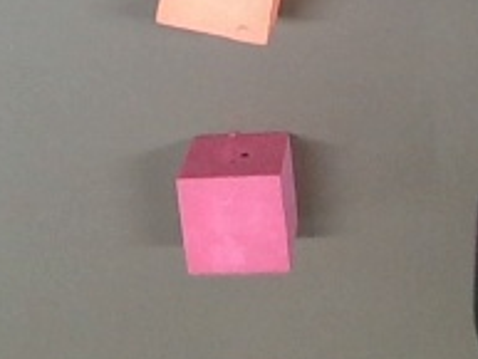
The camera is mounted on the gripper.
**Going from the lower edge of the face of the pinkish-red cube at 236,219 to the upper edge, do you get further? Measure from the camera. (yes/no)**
No.

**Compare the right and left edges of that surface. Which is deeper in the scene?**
Left.

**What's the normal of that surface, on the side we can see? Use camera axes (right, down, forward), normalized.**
(-0.14, 0.44, -0.88)

